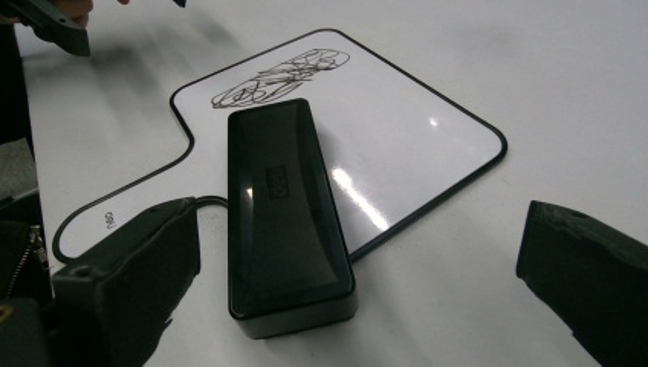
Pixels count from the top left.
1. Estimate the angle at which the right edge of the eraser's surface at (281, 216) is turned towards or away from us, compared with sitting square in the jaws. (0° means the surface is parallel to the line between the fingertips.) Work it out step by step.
Normal (right, down, forward): (-0.10, -0.62, -0.78)
Line between the fingertips: (1.00, 0.01, 0.01)
Result: 6 deg towards
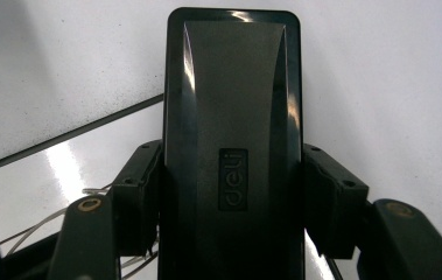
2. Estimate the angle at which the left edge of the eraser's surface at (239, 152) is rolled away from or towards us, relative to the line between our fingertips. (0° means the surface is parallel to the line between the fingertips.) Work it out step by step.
Normal (right, down, forward): (0.08, -0.09, -0.99)
Line between the fingertips: (1.00, 0.01, 0.08)
Result: 0 deg
